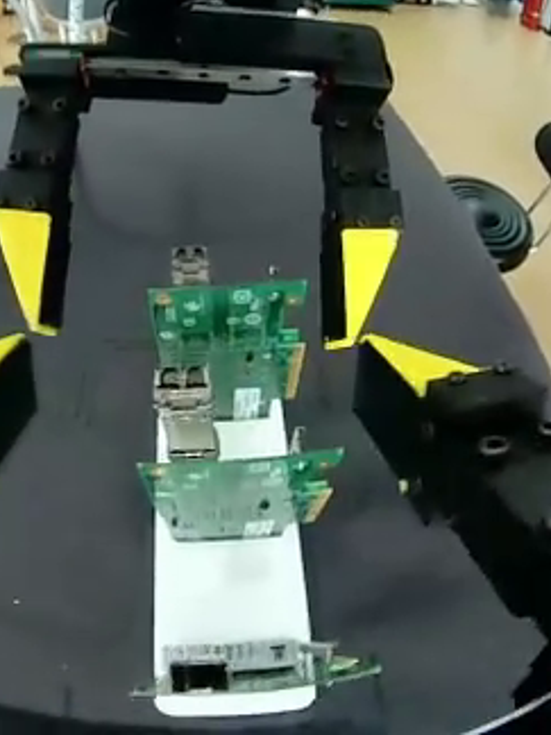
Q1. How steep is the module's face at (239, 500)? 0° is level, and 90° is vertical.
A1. 88°

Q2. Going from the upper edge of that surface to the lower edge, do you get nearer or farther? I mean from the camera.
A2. farther

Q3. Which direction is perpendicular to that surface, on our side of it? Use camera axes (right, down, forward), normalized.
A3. (0.14, 0.83, -0.54)

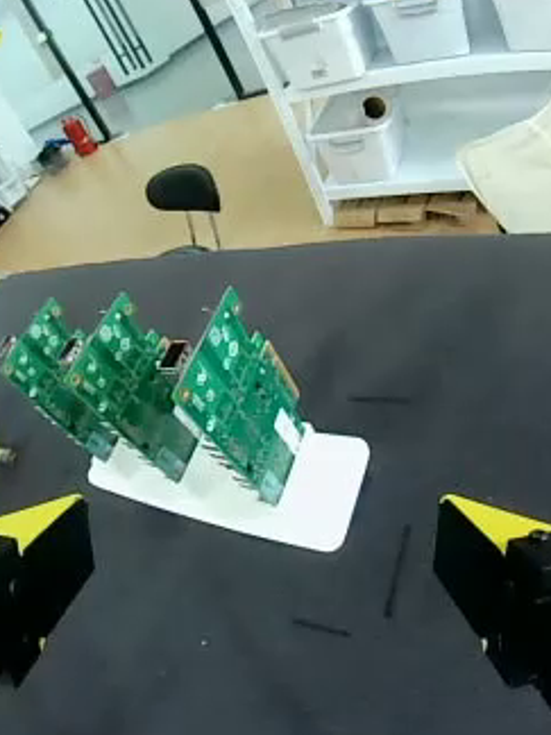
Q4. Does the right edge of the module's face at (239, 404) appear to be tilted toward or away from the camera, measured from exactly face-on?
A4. away

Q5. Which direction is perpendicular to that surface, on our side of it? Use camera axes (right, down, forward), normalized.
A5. (0.88, 0.05, -0.48)

